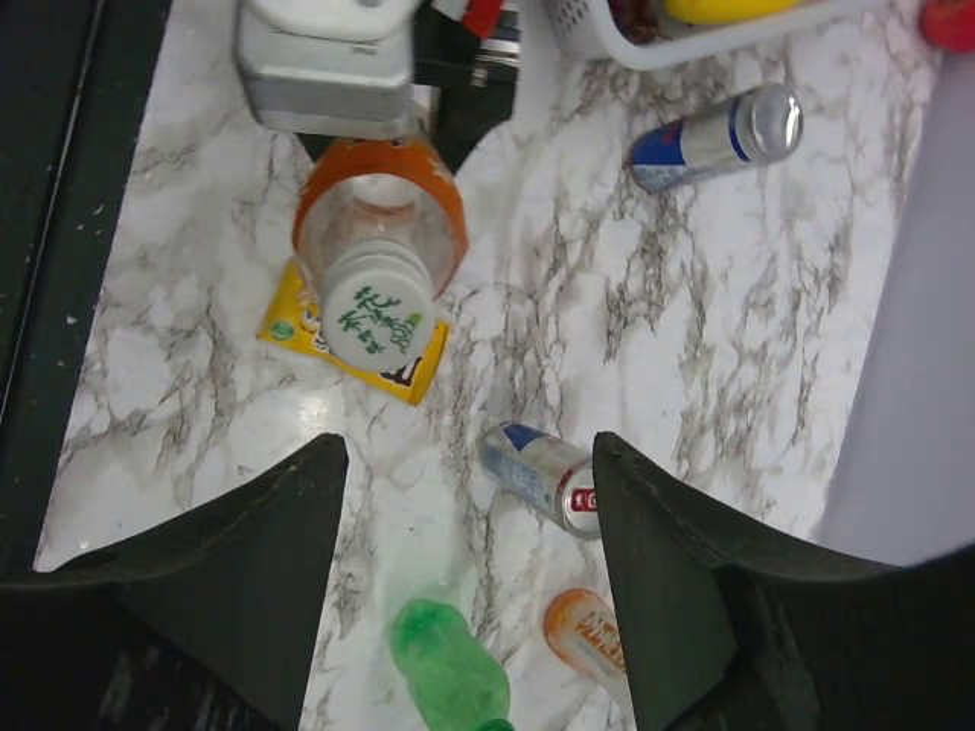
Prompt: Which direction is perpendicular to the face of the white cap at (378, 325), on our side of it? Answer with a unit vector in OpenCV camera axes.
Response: x=0.21, y=0.49, z=-0.85

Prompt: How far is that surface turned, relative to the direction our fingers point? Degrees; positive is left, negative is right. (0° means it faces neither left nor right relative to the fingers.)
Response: -13

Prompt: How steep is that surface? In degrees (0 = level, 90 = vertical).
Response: 25°

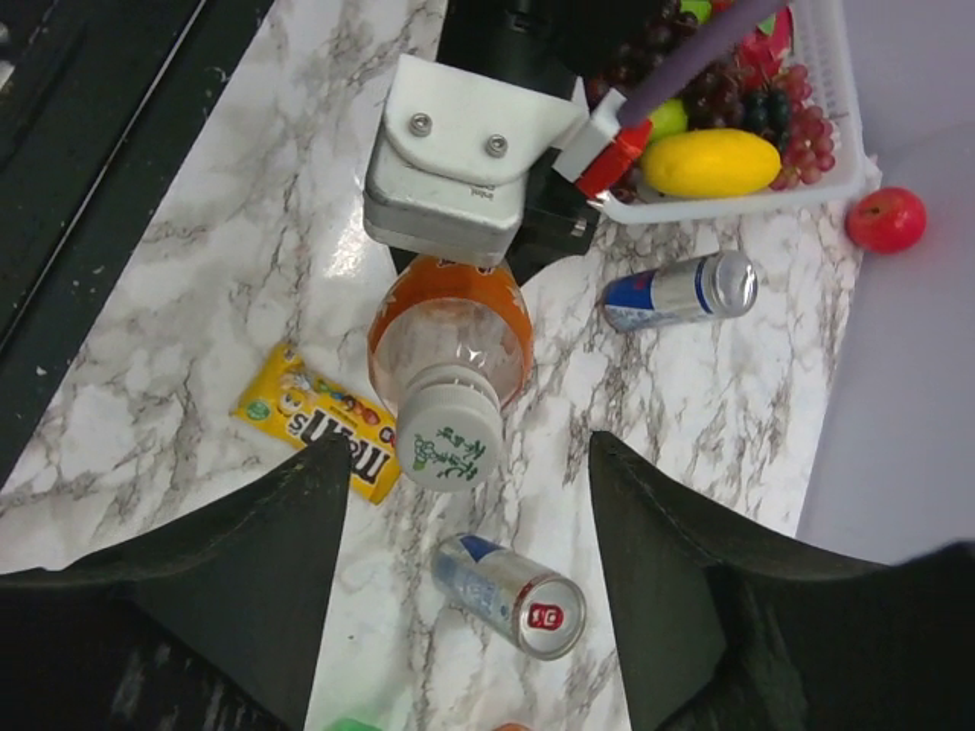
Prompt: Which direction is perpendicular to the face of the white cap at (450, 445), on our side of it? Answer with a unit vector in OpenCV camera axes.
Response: x=0.06, y=0.47, z=-0.88

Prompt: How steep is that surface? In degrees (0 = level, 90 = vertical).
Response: 38°

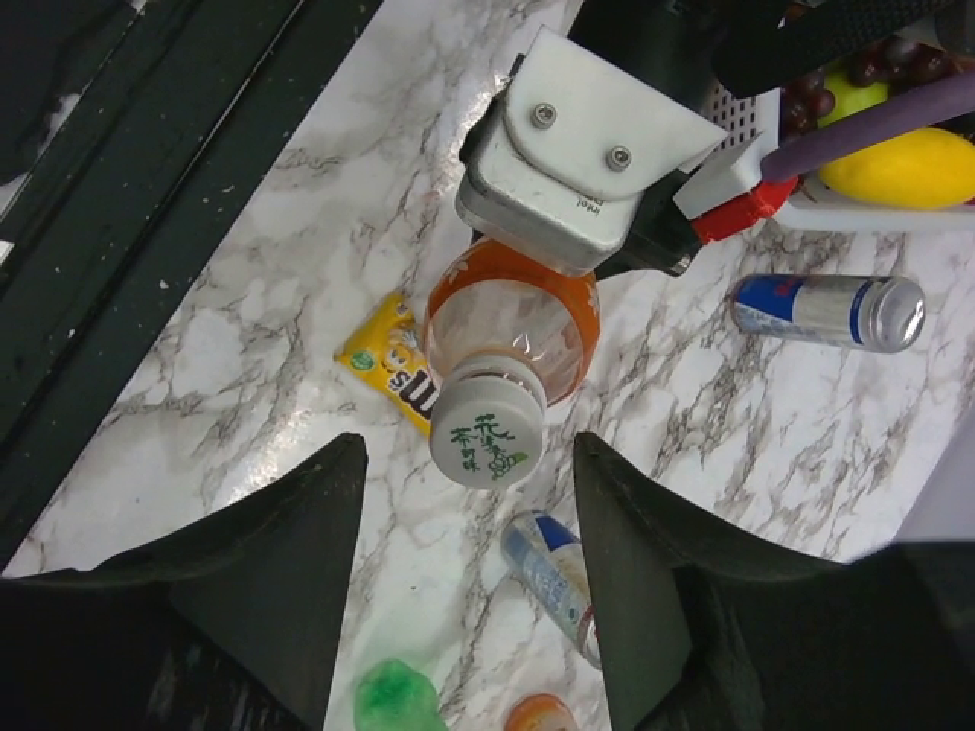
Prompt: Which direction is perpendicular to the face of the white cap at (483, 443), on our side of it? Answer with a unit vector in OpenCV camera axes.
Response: x=-0.08, y=0.51, z=-0.86

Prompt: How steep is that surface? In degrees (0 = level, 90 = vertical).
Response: 32°

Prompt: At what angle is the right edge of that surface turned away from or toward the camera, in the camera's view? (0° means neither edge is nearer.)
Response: toward by 6°

